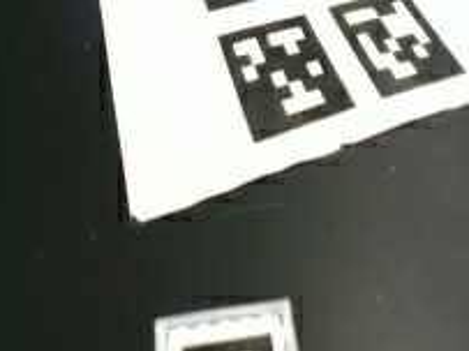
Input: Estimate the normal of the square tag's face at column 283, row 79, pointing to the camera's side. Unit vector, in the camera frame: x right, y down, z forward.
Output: x=0.06, y=-0.75, z=-0.66
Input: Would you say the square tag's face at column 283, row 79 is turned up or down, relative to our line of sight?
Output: Up
